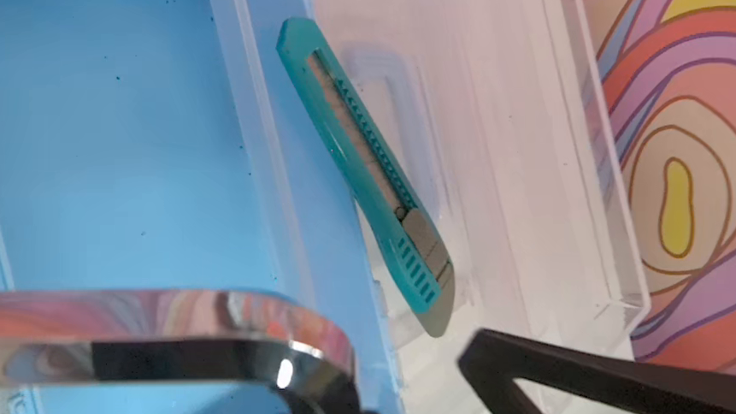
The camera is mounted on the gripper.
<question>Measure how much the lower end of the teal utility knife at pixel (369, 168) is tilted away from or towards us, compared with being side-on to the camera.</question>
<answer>Away by 21 degrees</answer>
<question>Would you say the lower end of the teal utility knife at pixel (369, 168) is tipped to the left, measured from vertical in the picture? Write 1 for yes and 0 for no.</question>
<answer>0</answer>
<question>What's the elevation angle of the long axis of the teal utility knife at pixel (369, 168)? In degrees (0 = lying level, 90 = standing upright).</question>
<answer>1 degree</answer>
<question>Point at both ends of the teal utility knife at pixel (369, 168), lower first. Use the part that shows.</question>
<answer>(455, 326) and (287, 20)</answer>
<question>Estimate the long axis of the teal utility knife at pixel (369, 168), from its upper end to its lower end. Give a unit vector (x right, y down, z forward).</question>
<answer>(0.47, 0.80, 0.38)</answer>
